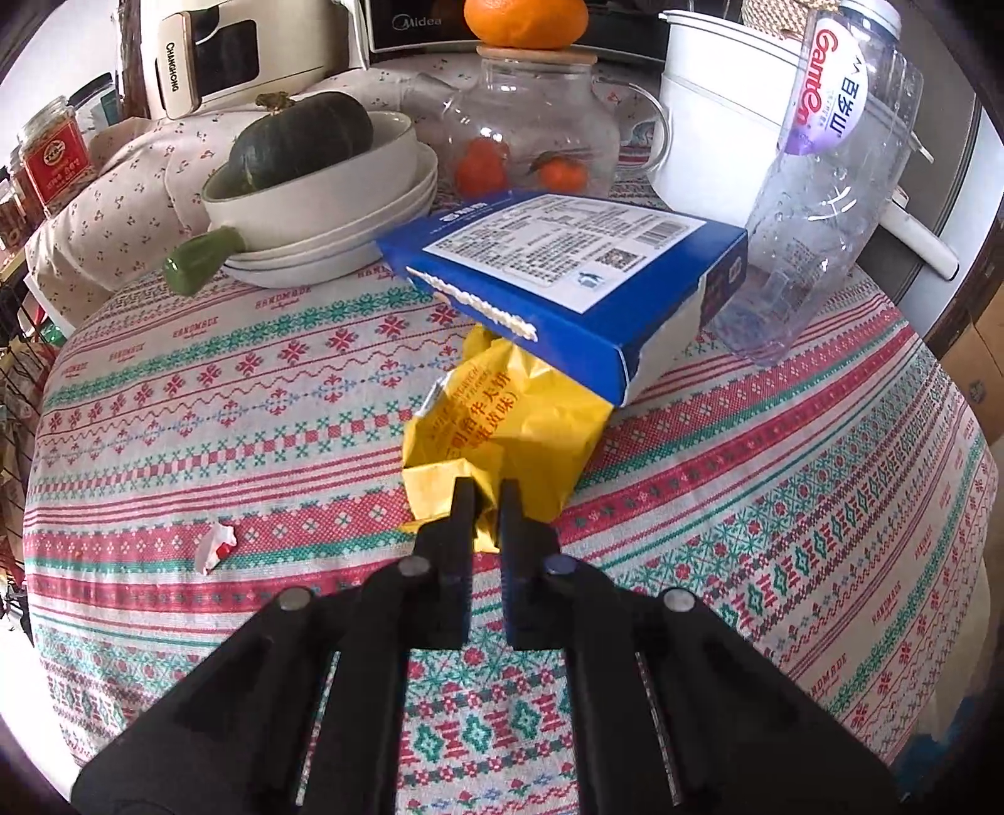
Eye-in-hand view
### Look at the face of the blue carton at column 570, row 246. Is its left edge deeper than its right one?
yes

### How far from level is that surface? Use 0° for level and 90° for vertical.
20 degrees

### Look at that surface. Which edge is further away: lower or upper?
upper

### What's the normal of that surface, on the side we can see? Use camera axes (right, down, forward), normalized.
(-0.24, -0.66, -0.72)

